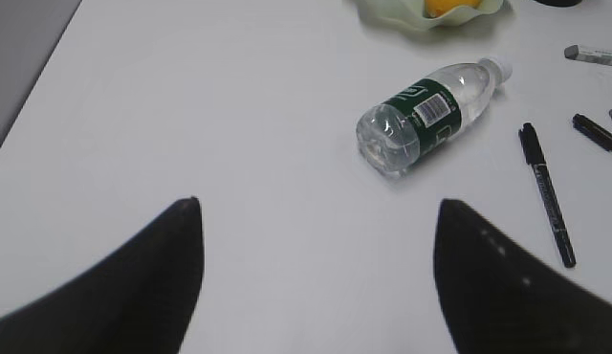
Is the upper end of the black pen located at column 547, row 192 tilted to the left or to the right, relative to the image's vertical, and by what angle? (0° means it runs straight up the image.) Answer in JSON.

{"direction": "left", "degrees": 18}

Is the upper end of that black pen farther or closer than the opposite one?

farther

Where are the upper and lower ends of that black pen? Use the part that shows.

column 524, row 123 and column 571, row 267

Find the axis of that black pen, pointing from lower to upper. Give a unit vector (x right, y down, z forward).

(0.06, -0.84, 0.55)

